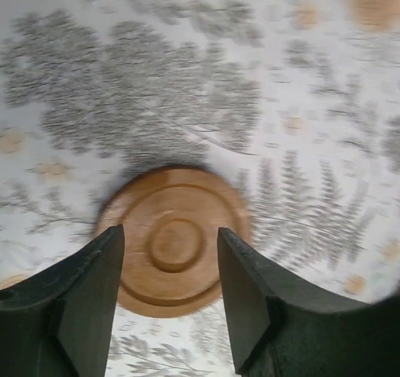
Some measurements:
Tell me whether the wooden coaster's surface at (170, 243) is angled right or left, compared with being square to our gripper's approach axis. right
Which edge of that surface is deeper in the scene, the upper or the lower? the lower edge
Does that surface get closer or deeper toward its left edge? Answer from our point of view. closer
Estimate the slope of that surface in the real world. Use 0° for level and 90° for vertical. 1 deg
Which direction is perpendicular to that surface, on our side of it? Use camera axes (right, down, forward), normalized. (0.31, 0.27, -0.91)
